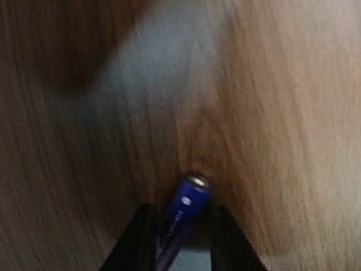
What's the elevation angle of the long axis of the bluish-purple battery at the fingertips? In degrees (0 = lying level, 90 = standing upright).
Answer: 1°
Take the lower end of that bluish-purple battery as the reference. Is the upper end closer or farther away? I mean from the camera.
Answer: closer
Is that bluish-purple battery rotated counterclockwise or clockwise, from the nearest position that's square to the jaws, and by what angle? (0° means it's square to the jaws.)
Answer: clockwise by 20°
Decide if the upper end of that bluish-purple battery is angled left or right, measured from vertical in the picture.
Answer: right
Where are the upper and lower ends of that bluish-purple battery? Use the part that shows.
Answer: column 199, row 175 and column 158, row 270
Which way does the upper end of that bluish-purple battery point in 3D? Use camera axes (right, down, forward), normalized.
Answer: x=0.33, y=-0.90, z=-0.29
